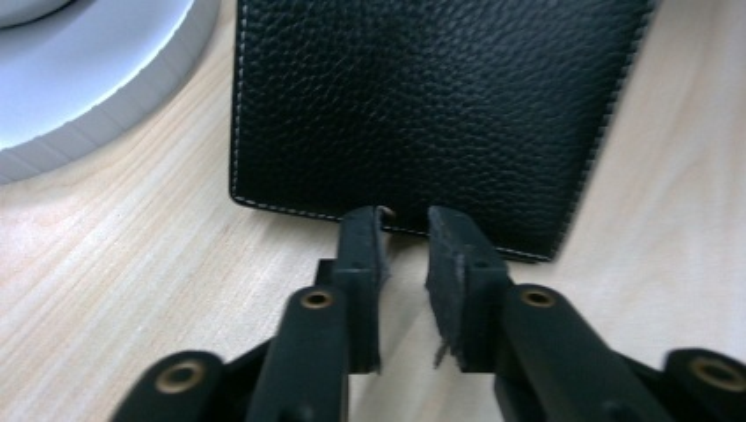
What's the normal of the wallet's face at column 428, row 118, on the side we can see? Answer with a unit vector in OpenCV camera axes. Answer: [-0.08, 0.29, -0.95]
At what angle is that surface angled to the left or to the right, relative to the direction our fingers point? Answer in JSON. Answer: {"direction": "left", "degrees": 5}
